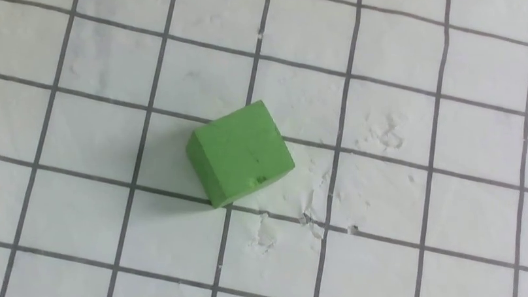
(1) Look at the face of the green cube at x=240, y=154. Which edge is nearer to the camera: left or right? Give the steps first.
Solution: Normal (right, down, forward): [0.23, -0.23, -0.94]
Result: The left edge.
